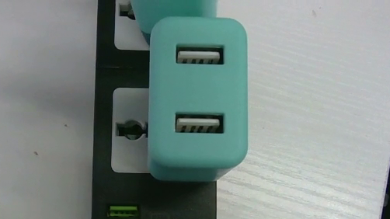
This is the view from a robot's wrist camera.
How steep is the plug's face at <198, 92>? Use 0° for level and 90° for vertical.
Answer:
4 degrees
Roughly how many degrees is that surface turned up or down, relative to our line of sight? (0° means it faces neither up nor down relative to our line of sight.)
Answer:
21 degrees up
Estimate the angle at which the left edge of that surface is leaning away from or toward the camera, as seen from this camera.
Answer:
4 degrees toward the camera
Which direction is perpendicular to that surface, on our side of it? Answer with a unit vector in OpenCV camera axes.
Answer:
[0.05, -0.30, -0.95]
